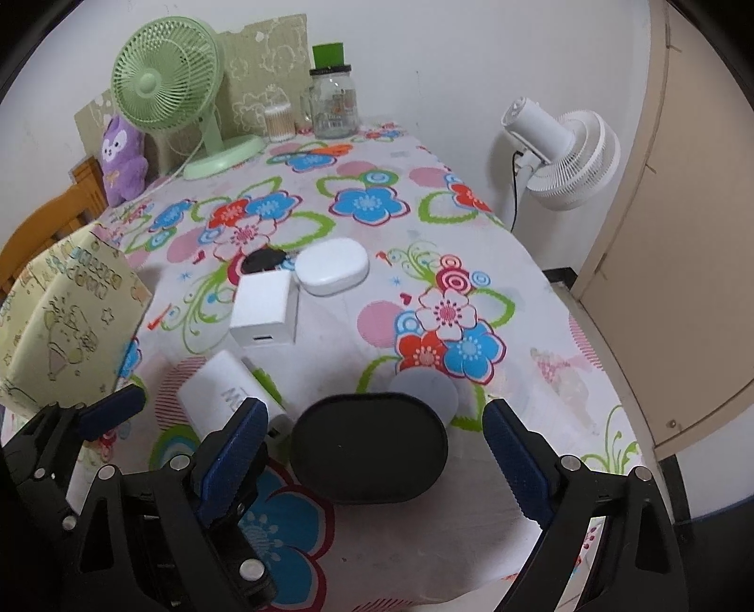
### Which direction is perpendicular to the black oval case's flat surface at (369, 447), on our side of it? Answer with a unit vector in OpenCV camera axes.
(-0.03, -0.68, -0.73)

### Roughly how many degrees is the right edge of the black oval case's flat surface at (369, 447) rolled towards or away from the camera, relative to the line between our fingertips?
towards by 2 degrees

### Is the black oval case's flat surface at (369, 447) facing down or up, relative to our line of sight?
up

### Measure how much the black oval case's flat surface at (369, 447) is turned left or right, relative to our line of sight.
left by 3 degrees

